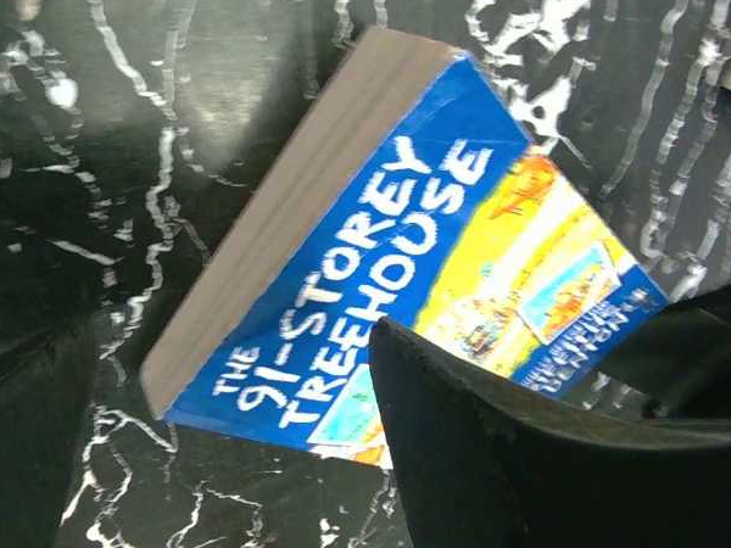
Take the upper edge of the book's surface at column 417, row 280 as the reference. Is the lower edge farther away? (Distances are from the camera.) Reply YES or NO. YES
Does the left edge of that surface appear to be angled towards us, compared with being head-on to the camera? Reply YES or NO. YES
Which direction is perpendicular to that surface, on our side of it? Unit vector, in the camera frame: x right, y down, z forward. x=0.53, y=0.55, z=-0.65
